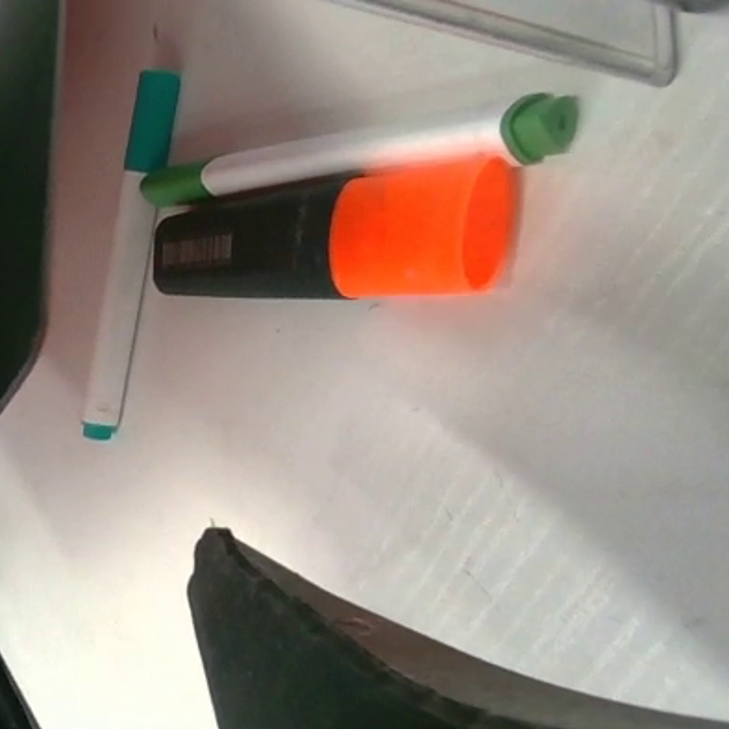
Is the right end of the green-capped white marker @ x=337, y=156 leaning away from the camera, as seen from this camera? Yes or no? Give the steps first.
Ends: right x=577, y=116; left x=141, y=188
Axis, left to right (right, down, forward): (0.75, 0.12, -0.65)
Result: no

